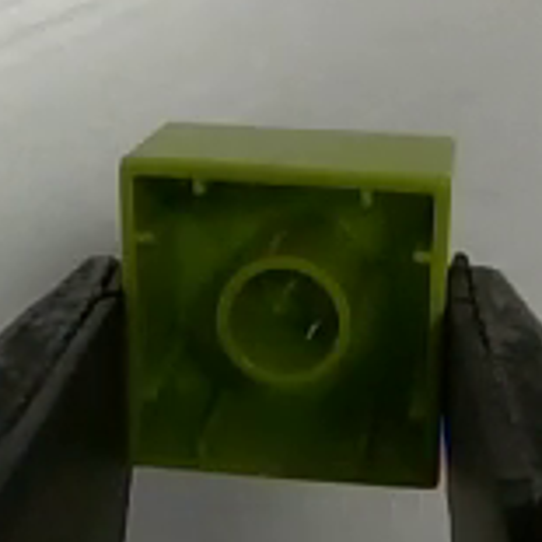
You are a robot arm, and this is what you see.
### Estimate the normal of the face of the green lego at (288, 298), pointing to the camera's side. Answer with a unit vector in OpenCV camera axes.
(-0.16, 0.37, -0.91)

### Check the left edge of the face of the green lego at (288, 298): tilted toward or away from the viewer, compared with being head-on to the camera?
Away.

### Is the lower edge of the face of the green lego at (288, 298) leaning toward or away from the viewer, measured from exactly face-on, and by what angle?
23° away.

